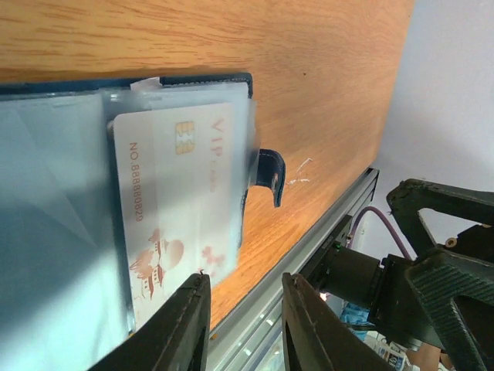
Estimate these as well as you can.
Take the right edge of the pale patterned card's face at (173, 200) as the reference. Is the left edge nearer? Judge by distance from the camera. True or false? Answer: True
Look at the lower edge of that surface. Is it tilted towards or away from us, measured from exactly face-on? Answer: Away
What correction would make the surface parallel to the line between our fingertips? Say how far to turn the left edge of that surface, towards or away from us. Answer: Turn it 54 degrees away from us
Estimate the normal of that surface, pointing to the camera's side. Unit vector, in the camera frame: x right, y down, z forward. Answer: x=0.80, y=0.27, z=-0.53
